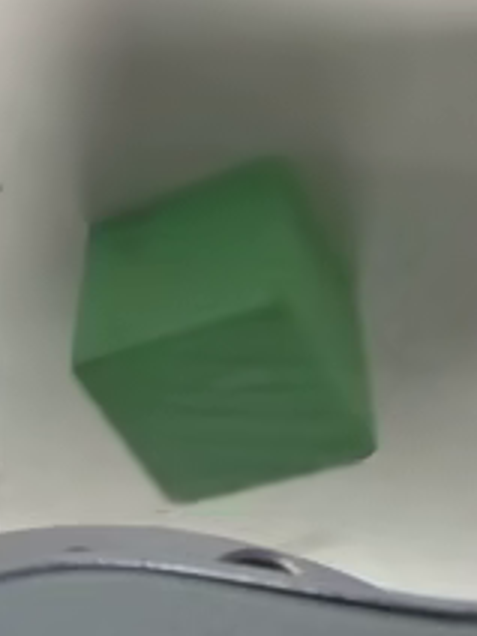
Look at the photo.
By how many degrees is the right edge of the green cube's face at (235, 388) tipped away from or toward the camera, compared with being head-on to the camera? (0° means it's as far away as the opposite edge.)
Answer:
0 deg.
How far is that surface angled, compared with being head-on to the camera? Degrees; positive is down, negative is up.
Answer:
45
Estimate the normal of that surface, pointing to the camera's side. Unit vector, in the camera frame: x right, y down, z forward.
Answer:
x=0.01, y=0.66, z=-0.75
